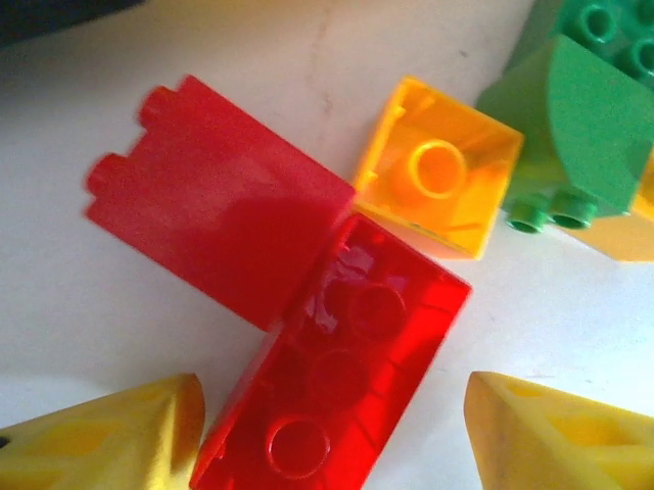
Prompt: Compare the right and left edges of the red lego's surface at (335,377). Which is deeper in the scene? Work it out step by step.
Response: Normal (right, down, forward): x=0.14, y=-0.03, z=-0.99
Result: the right edge

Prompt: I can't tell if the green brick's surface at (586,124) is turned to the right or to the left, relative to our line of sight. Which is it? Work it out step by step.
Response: Normal (right, down, forward): x=0.14, y=-0.03, z=-0.99
Result: to the right

